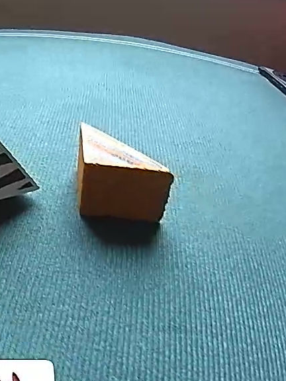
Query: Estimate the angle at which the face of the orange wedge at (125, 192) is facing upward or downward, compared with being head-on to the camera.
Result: downward by 35 degrees
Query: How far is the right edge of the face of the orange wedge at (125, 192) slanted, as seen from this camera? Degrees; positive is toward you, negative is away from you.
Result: -5
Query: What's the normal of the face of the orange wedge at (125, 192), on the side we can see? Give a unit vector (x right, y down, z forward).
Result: x=0.11, y=0.56, z=-0.82
